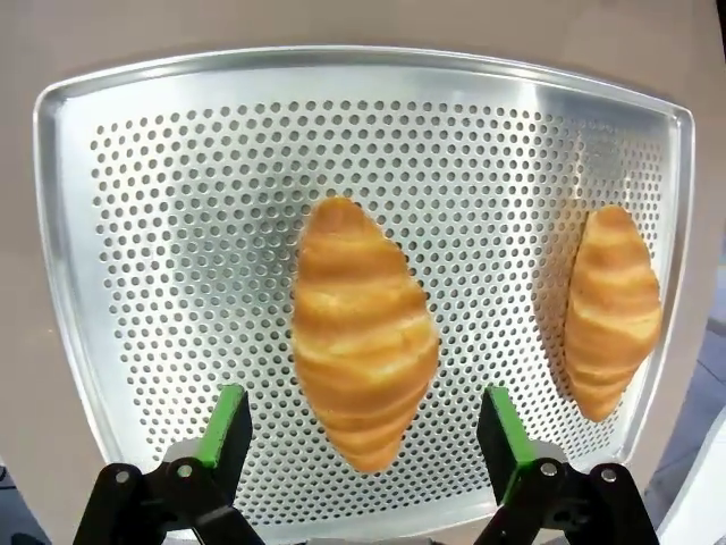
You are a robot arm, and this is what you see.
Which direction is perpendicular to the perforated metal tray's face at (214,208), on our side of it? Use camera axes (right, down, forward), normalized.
[0.19, 0.26, -0.95]
